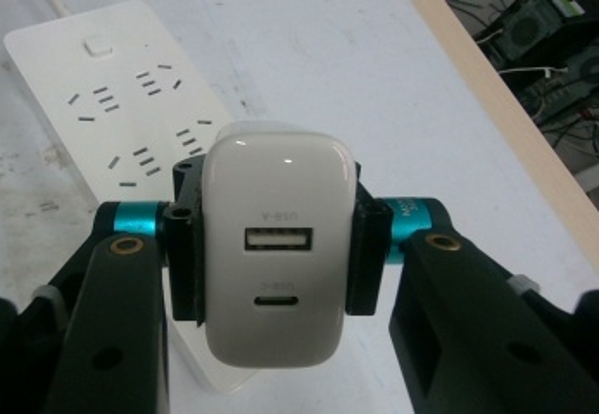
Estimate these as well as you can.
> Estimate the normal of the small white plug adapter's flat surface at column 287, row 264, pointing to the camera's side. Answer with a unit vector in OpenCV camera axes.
[0.16, 0.24, -0.96]
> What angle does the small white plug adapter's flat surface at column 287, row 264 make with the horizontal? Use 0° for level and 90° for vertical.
39°
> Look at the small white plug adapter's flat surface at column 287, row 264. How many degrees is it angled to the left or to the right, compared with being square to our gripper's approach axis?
1° to the left
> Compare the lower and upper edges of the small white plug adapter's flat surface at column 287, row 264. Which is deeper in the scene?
the lower edge
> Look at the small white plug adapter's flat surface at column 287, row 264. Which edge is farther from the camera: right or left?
the right edge
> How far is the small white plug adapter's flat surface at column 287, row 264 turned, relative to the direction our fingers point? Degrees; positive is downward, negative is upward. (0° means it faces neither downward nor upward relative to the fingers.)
-4
